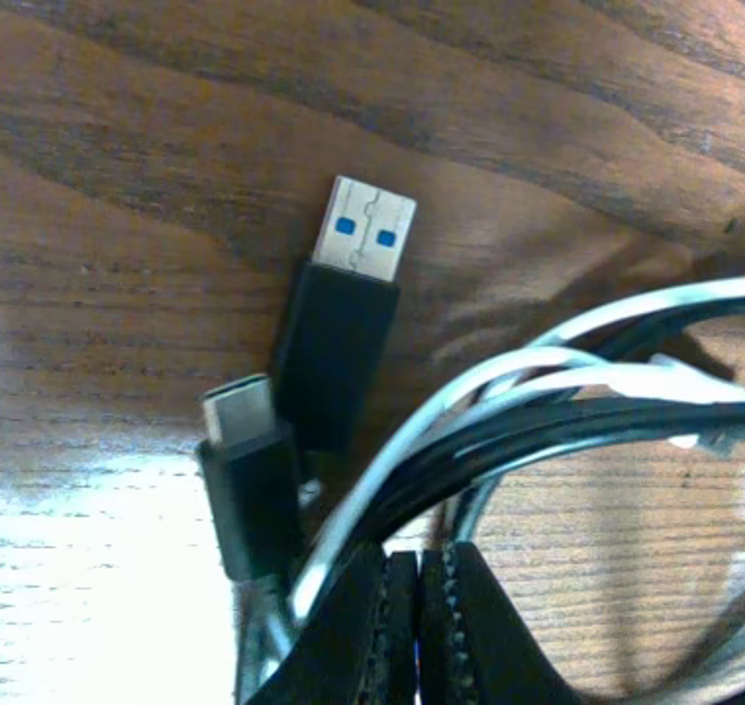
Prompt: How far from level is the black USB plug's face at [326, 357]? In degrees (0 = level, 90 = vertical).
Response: 1 degree

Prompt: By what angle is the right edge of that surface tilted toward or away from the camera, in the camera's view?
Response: 11 degrees away from the camera

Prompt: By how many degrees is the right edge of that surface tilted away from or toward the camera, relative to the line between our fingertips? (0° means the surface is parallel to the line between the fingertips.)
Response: 18 degrees away from the camera

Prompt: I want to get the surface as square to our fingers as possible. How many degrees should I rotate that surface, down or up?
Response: turn it 6 degrees down

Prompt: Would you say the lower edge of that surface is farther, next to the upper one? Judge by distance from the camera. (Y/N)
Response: Y

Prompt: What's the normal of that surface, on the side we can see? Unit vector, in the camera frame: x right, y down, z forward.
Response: (0.24, 0.33, -0.91)

